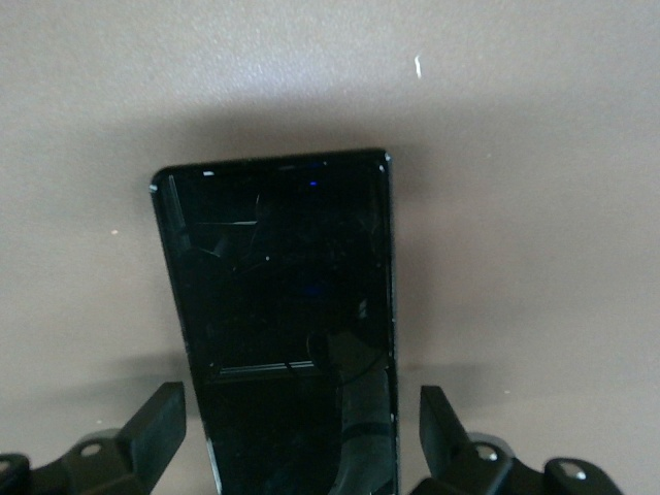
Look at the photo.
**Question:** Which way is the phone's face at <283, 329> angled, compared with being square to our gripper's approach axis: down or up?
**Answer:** down

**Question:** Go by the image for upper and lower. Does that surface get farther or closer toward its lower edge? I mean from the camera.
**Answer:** farther

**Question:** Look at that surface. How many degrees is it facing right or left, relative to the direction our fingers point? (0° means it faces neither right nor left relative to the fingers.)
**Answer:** 1 degree right

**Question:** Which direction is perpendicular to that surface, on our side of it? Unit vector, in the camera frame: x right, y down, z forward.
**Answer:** x=0.03, y=0.31, z=-0.95

